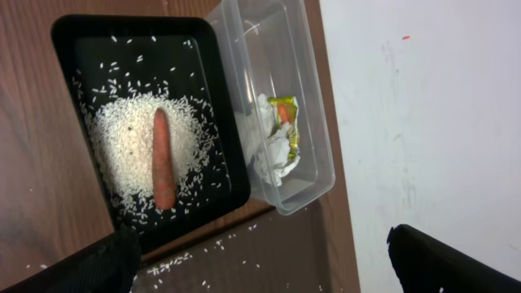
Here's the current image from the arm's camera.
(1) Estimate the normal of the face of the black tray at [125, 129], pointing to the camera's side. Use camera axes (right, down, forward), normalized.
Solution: x=0.62, y=0.00, z=-0.79
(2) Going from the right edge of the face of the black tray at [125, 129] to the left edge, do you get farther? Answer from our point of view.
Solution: no
